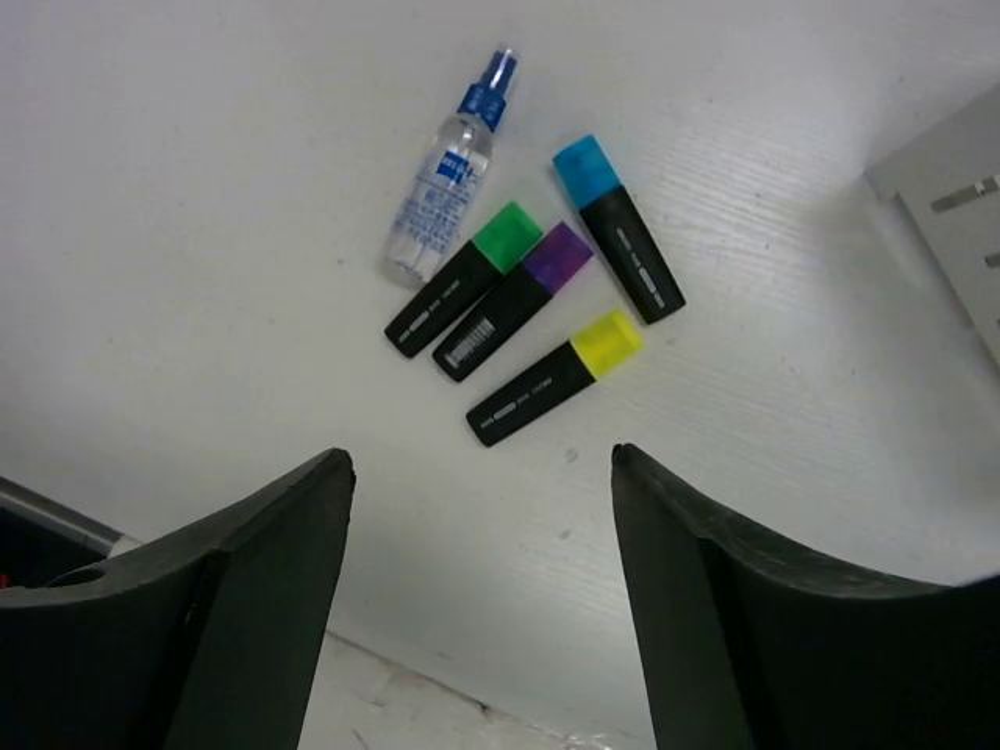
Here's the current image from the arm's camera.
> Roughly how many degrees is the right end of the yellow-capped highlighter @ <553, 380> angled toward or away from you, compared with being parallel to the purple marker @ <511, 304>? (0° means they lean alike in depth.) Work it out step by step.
Ends: right <634, 325>; left <475, 433>
Axis, left to right (right, down, forward): x=0.80, y=-0.56, z=-0.20
Other ends: right <580, 236>; left <444, 370>
Other axis, left to right: x=0.71, y=-0.68, z=-0.18
Result: 0 deg
